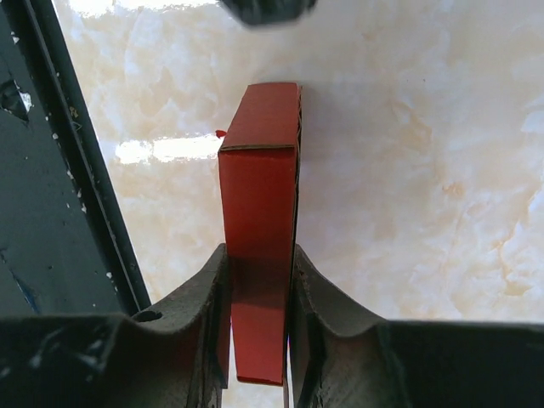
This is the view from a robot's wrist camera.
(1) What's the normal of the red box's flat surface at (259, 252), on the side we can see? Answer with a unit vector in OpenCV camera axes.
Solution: (-0.13, 0.50, -0.86)
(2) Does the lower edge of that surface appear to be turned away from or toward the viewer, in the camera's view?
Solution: away
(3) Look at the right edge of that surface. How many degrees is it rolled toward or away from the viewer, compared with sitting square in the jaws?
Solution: toward by 8 deg
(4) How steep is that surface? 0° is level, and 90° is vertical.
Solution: 9 deg
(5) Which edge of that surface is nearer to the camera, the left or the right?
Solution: right
